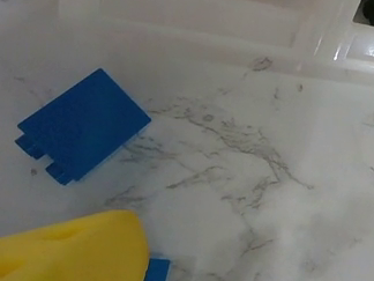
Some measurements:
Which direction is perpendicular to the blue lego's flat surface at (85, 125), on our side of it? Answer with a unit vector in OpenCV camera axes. (0.15, -0.10, -0.98)
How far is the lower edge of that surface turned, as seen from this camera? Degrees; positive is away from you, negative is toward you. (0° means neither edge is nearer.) -7
